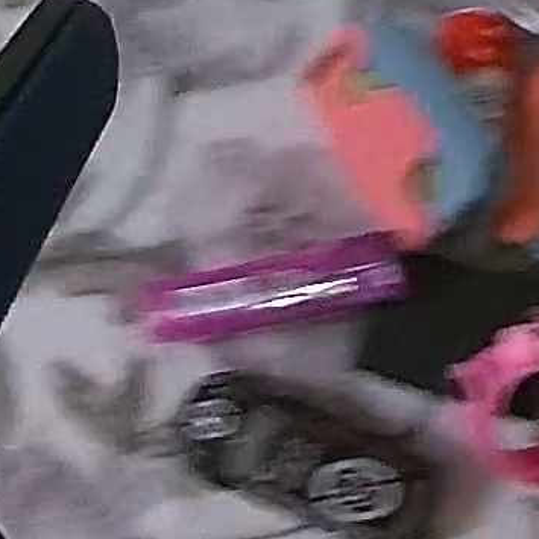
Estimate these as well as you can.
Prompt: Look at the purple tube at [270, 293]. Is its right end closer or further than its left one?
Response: closer

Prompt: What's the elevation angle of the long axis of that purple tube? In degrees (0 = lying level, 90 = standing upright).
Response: 23 deg

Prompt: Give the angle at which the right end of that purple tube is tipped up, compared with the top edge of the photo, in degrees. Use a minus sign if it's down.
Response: 11

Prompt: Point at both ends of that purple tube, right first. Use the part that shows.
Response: [402, 264] and [138, 315]

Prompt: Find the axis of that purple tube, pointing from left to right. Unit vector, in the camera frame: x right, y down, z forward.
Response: (0.87, -0.21, -0.45)

